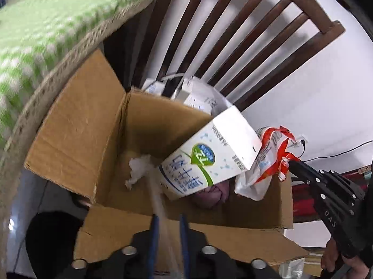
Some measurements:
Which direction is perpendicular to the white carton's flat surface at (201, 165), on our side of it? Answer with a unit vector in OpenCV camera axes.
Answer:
[-0.55, 0.47, -0.70]
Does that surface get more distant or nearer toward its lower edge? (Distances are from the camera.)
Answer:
more distant
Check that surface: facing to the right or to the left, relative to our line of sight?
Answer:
left
